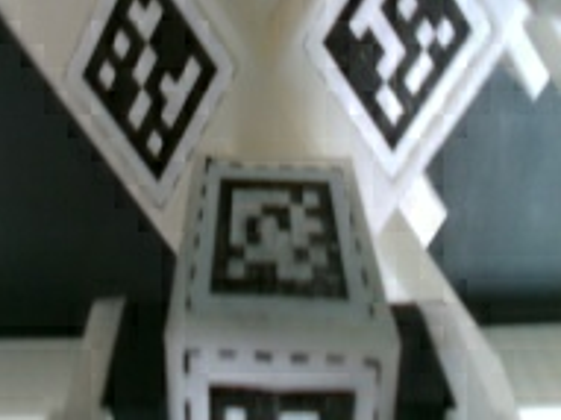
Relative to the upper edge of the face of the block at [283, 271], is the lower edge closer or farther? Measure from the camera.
Closer.
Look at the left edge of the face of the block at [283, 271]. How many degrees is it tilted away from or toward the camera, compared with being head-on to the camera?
Toward by 4°.
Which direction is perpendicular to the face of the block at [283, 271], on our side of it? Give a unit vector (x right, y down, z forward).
x=0.04, y=-0.83, z=-0.55
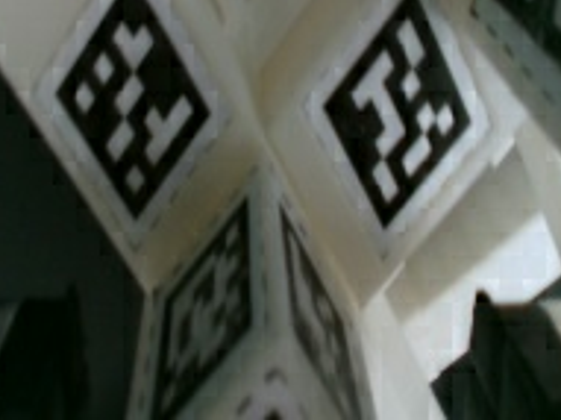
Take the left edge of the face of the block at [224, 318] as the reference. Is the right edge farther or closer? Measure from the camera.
Closer.
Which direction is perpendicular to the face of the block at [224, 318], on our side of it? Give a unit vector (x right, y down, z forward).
x=-0.57, y=-0.68, z=-0.46
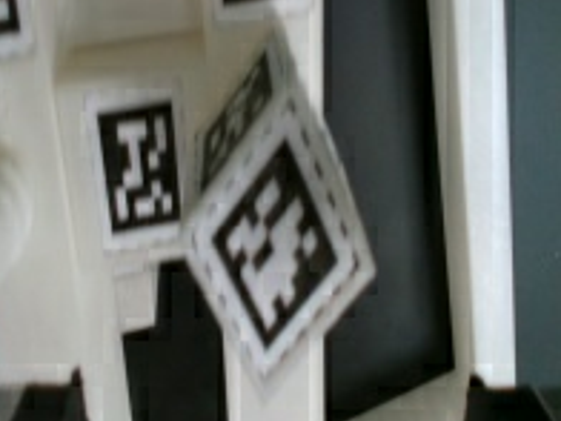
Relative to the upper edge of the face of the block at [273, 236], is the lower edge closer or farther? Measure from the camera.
Farther.
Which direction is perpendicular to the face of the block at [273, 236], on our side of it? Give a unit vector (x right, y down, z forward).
x=0.10, y=0.42, z=-0.90
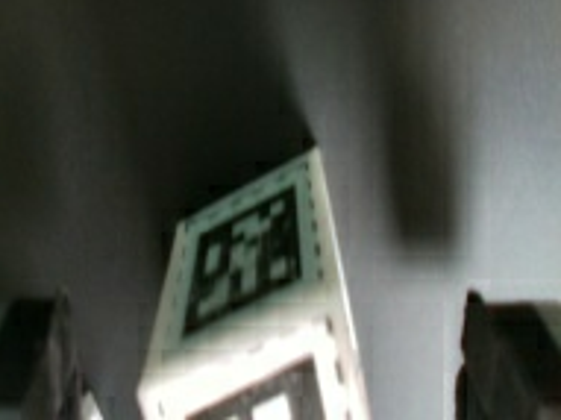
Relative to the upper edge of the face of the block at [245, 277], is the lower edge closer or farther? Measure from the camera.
Closer.
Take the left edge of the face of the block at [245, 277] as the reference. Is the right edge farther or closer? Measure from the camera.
Closer.
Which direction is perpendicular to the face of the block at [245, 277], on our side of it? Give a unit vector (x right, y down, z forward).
x=-0.31, y=-0.86, z=-0.41
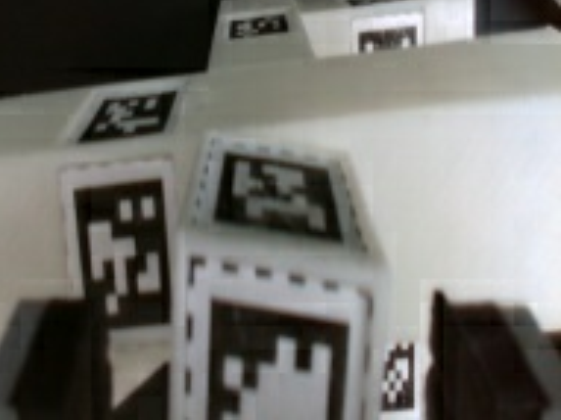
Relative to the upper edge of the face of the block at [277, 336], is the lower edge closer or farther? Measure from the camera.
Farther.
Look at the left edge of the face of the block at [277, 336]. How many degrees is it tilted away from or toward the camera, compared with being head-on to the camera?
Toward by 3°.
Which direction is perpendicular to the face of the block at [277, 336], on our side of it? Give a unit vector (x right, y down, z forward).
x=0.05, y=0.35, z=-0.93
